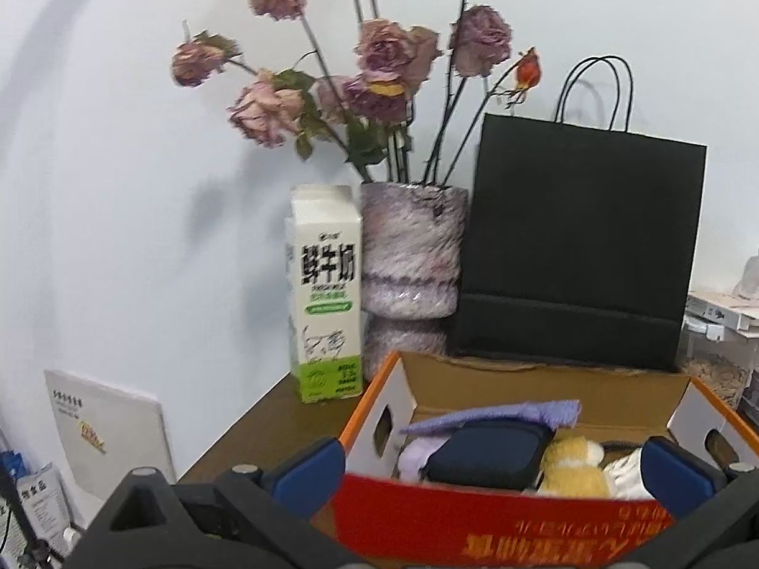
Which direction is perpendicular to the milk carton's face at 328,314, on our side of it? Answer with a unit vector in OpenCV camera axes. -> [0.34, 0.20, -0.92]
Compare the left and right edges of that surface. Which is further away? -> Right.
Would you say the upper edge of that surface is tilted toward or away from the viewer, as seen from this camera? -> Toward.
